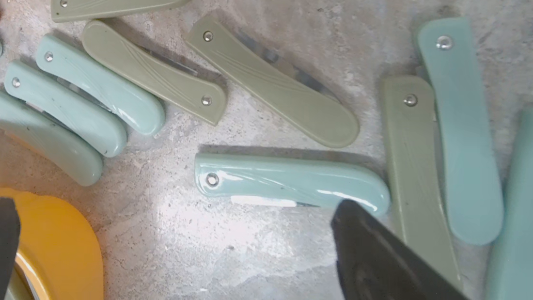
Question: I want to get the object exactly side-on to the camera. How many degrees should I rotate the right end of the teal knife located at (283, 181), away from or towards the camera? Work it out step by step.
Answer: Ends: right (389, 189); left (194, 175)
Axis, left to right (right, down, forward): x=1.00, y=0.00, z=-0.06
Result: turn it 1 degree away from the camera

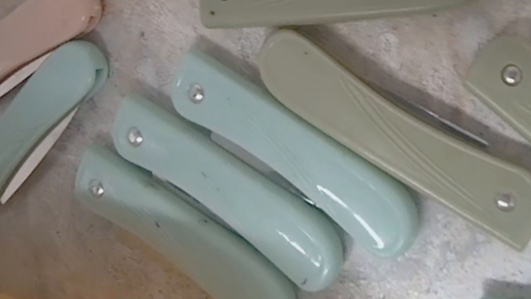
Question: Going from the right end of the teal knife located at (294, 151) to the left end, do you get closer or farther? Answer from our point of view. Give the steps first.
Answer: Ends: left (178, 66); right (413, 239)
Axis, right to left (right, down, forward): x=-0.79, y=-0.54, z=0.30
Result: farther

